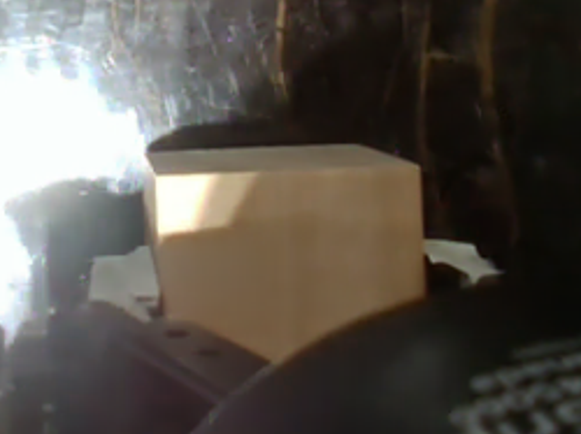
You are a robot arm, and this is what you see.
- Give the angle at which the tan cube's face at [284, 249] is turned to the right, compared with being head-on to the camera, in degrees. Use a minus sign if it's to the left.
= 9
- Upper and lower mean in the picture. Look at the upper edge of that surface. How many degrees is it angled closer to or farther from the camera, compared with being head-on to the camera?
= closer by 6 degrees
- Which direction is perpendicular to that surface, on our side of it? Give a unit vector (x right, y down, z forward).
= (0.17, 0.07, -0.98)
